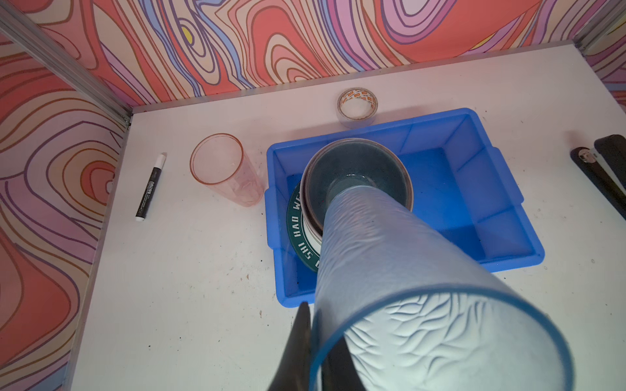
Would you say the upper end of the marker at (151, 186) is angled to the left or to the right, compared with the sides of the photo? to the right
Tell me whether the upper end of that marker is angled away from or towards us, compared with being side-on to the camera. away from us
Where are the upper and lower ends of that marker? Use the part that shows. (163, 152) and (138, 221)
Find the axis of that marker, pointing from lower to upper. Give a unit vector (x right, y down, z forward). (0.08, -0.93, 0.35)
